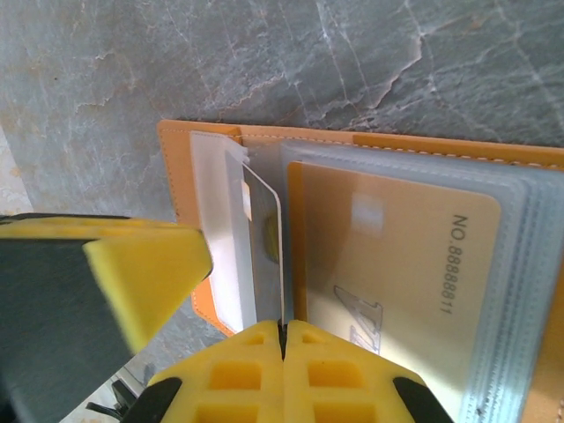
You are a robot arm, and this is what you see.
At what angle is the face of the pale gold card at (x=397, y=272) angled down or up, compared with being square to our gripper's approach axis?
up by 4°
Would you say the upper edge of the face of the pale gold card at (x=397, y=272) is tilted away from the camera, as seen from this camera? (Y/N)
N
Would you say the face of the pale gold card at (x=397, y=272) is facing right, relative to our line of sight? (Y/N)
N
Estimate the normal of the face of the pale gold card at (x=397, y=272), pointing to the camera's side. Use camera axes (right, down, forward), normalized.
x=-0.68, y=0.28, z=-0.68
